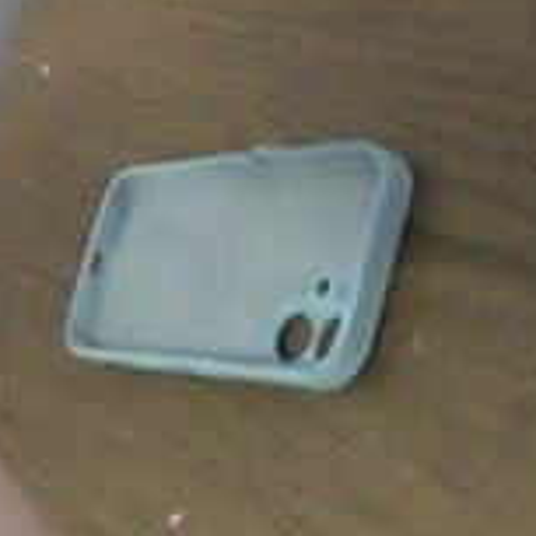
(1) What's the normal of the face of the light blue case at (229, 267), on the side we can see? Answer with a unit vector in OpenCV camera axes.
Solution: (-0.75, -0.30, -0.59)
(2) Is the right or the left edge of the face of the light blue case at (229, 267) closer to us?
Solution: the right edge
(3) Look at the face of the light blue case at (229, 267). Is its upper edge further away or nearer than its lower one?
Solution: further away
